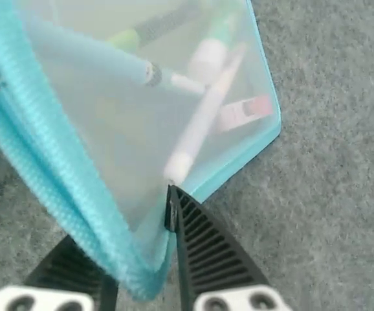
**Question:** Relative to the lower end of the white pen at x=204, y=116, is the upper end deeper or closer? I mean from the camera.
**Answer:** Deeper

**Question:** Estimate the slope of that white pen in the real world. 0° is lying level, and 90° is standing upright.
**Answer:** 11°

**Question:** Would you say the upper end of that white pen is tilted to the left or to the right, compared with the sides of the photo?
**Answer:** Right

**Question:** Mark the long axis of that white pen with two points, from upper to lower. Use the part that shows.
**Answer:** x=244, y=43 and x=168, y=182

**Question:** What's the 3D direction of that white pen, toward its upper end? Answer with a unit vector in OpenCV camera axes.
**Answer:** [0.44, -0.81, 0.40]

